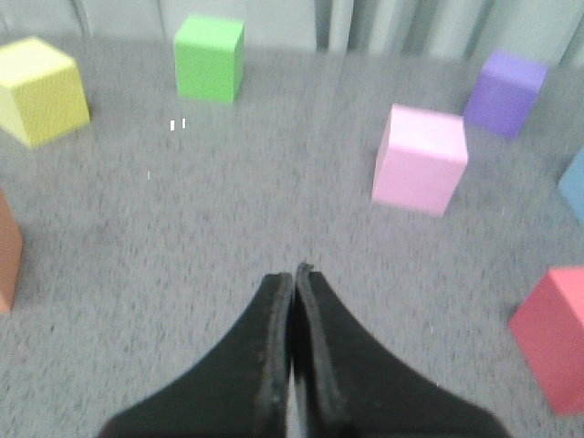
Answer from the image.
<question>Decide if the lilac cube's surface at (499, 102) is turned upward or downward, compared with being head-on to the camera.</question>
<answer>Downward.</answer>
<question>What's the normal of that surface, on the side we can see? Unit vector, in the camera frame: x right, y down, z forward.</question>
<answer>(-0.52, 0.57, -0.63)</answer>
